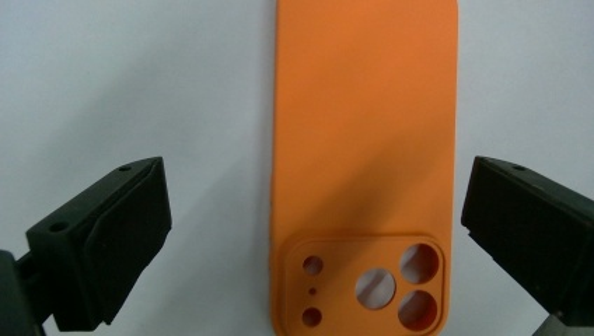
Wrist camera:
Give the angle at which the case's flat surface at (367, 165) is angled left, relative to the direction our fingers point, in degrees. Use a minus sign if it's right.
-8
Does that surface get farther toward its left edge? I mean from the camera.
no
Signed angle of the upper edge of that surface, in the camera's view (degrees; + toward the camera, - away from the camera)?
0
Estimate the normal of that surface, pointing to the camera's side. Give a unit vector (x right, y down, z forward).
[0.13, 0.01, -0.99]
